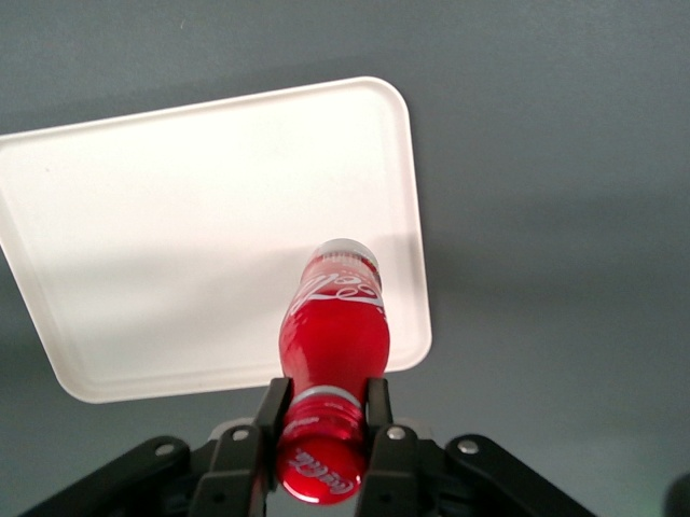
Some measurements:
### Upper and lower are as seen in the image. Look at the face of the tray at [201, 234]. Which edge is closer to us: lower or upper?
the upper edge

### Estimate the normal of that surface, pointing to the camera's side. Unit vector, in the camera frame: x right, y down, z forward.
(-0.03, 0.30, -0.95)

